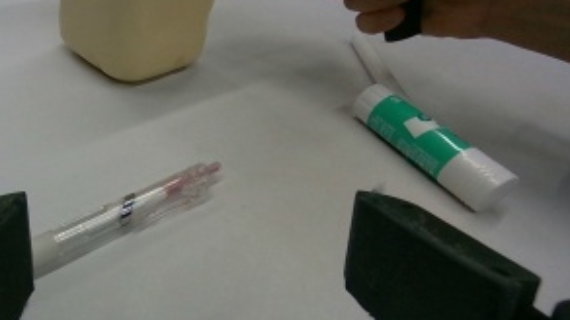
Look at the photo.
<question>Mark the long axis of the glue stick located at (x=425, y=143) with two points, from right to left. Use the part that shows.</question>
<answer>(x=500, y=197) and (x=359, y=96)</answer>
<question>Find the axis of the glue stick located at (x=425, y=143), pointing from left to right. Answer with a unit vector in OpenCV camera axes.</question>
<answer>x=0.59, y=0.62, z=-0.52</answer>
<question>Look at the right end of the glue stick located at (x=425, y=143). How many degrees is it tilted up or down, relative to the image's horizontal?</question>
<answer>down by 36 degrees</answer>
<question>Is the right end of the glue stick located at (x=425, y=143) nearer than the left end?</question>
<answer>yes</answer>
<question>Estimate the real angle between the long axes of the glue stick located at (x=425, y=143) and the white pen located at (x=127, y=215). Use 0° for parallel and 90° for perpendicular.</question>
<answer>78 degrees</answer>
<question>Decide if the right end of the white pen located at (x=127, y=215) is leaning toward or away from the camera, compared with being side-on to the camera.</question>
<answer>away from the camera</answer>
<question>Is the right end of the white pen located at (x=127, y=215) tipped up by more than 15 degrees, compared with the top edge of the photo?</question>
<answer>yes</answer>
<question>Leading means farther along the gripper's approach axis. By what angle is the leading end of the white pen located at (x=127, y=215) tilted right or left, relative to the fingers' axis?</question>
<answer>right by 53 degrees</answer>
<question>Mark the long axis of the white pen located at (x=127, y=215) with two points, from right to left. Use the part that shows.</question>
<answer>(x=223, y=171) and (x=27, y=260)</answer>
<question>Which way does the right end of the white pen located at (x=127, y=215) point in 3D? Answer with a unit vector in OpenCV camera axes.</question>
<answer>x=0.60, y=-0.30, z=0.74</answer>
